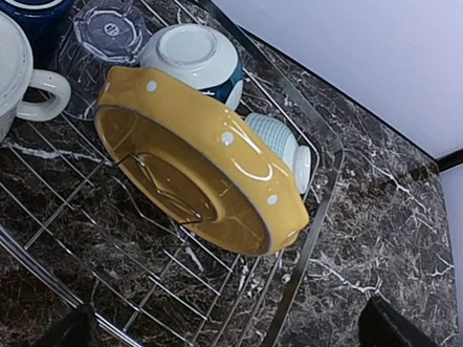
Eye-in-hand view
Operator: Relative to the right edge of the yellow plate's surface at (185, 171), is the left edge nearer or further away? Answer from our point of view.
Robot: Further away.
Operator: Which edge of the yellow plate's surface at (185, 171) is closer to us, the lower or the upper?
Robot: The upper edge.
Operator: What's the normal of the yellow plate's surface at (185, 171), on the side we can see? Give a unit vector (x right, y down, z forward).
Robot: x=-0.51, y=0.72, z=-0.48
